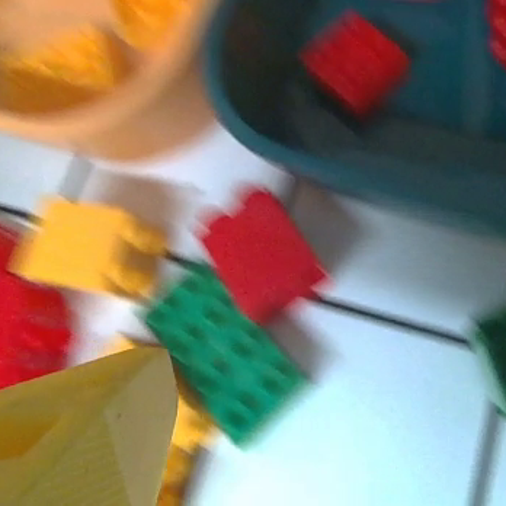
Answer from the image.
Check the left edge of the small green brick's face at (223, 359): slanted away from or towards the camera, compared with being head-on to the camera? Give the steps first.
Normal (right, down, forward): (-0.28, -0.22, -0.93)
Result: Away.
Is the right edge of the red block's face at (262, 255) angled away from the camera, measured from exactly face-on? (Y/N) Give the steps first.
Normal (right, down, forward): (-0.30, -0.21, -0.93)
Result: N
